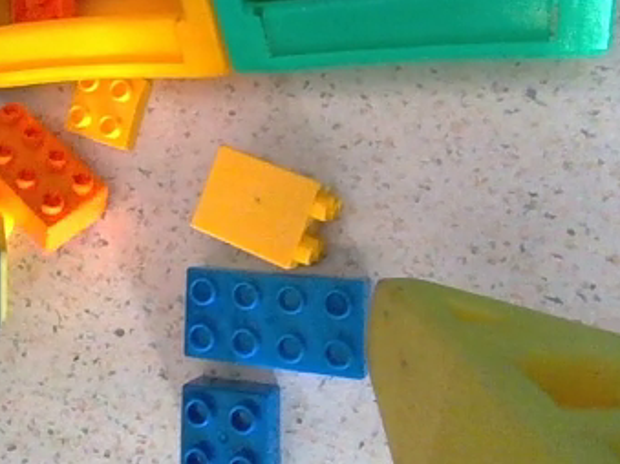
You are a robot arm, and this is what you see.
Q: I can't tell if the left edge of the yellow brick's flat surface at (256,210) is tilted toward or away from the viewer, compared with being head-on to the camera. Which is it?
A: away from the viewer
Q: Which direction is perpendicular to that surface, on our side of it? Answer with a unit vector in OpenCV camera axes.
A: x=-0.19, y=0.01, z=-0.98
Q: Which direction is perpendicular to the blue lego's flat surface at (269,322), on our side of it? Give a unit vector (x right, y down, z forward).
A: x=-0.17, y=-0.01, z=-0.99
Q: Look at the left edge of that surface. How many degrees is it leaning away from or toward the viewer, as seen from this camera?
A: away from the viewer by 13 degrees
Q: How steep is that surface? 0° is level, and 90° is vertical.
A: 2 degrees
